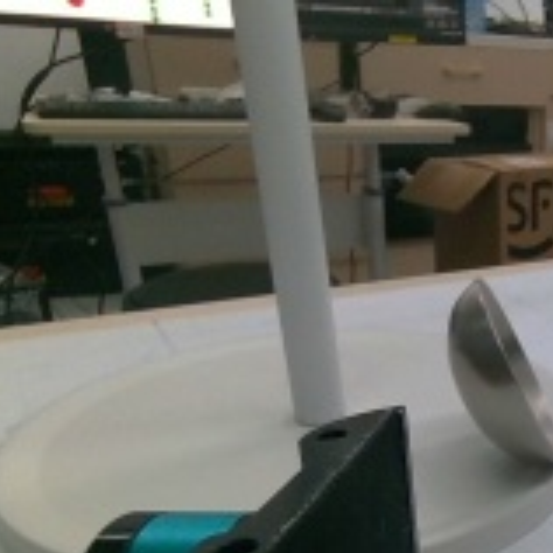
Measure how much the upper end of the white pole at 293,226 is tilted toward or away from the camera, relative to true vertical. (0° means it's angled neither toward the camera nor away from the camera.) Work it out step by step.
Ends: upper 262,0; lower 321,424
Axis, lower to upper (right, down, forward): [-0.11, -0.96, -0.24]
Up: [-0.09, -0.96, -0.27]
Result: 1 deg away from the camera
